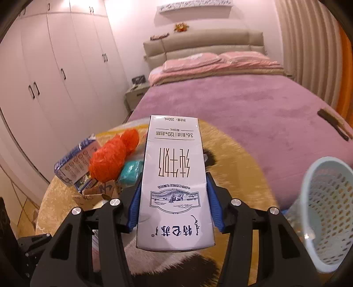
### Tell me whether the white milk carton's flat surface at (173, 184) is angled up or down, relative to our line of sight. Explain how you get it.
Normal (right, down, forward): x=0.14, y=-0.62, z=-0.77
Result: up

